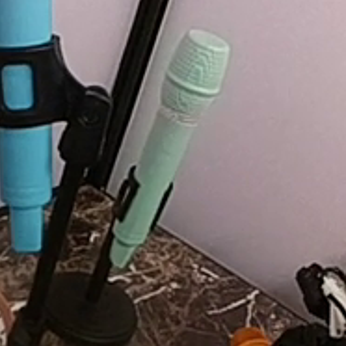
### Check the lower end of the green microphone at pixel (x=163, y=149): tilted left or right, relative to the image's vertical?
left

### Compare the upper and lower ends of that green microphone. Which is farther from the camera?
the lower end

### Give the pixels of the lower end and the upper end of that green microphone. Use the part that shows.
(x=114, y=266) and (x=211, y=33)

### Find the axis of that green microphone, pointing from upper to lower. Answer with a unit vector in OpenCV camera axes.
(-0.35, 0.79, 0.51)

